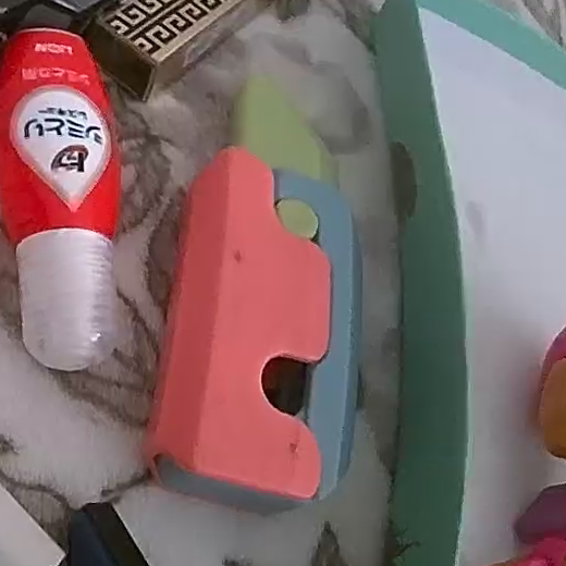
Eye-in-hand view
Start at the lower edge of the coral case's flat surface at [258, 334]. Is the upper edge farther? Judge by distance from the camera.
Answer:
yes
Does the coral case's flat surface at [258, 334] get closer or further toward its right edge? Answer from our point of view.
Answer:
further
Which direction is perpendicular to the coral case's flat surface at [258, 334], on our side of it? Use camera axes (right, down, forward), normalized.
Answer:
(0.49, -0.41, -0.77)
